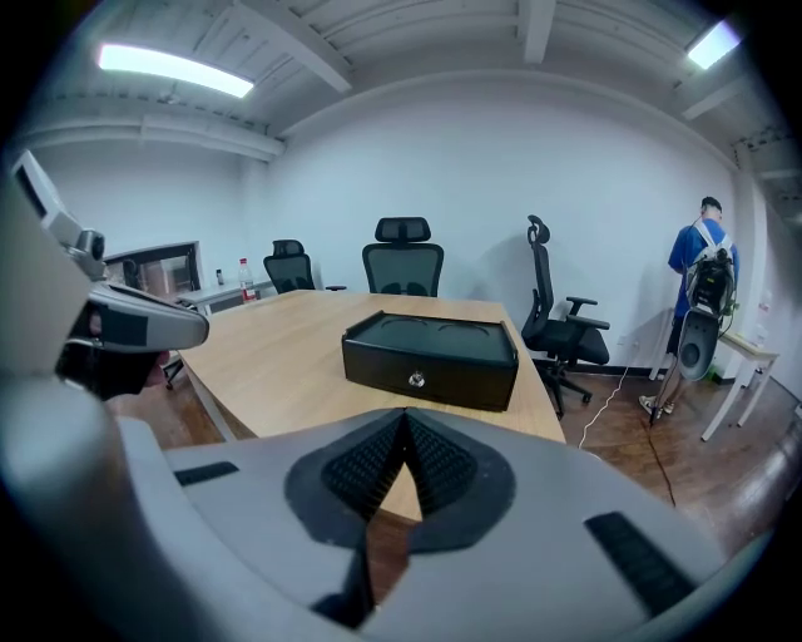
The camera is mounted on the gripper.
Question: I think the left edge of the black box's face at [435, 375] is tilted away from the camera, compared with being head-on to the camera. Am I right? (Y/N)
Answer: Y

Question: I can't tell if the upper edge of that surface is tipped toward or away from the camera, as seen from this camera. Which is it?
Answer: toward

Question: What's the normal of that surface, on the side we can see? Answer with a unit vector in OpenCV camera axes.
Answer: [-0.33, 0.26, -0.91]

